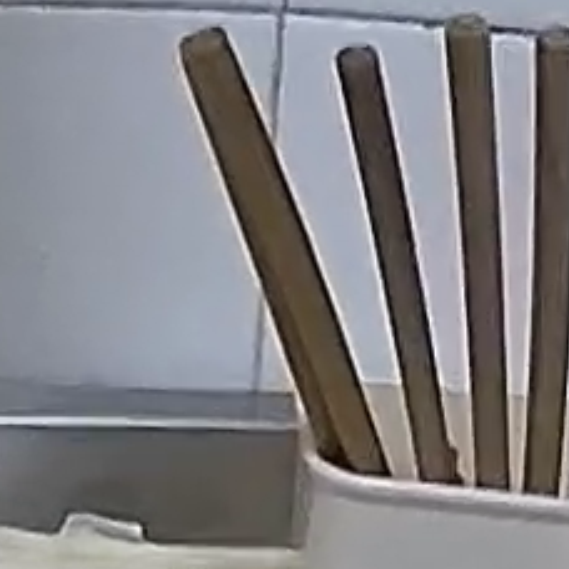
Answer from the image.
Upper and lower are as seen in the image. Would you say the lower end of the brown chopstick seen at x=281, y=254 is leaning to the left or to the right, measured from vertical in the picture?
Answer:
right
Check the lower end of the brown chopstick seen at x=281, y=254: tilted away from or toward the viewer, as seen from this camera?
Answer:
away
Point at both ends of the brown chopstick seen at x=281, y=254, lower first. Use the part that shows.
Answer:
x=361, y=481 and x=198, y=29
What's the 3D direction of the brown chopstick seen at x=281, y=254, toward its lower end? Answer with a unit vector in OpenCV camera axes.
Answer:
[0.27, 0.76, 0.58]
